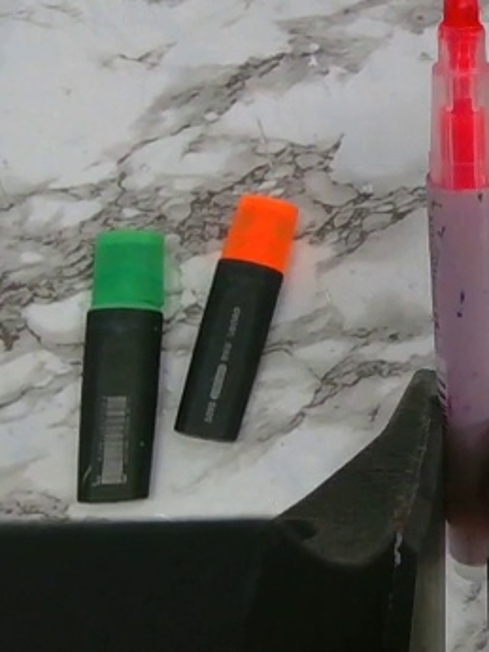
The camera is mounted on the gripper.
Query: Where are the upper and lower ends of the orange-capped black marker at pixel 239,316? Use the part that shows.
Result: 276,199 and 201,437
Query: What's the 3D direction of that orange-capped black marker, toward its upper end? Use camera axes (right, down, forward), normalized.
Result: [0.27, -0.93, 0.25]
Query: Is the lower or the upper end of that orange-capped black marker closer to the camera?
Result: The lower end
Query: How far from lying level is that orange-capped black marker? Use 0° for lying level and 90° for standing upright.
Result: 3°
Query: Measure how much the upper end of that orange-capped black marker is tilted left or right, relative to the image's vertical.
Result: 18° right
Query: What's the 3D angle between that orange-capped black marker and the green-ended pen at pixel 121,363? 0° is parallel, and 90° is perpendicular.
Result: 15°
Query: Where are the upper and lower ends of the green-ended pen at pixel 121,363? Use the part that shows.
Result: 130,230 and 112,500
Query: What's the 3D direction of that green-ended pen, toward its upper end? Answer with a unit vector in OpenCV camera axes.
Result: [0.01, -0.96, 0.27]
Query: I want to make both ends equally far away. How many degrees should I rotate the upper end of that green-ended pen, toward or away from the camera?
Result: Turn it 13° toward the camera
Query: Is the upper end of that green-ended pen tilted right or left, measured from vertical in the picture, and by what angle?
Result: 4° right
